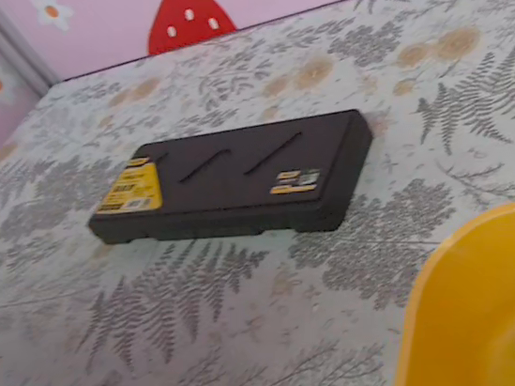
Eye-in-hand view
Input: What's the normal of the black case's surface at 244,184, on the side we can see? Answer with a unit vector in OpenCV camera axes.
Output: x=-0.54, y=-0.63, z=-0.55
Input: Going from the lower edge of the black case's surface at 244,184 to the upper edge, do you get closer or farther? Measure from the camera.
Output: farther
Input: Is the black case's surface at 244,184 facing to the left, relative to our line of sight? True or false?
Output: true
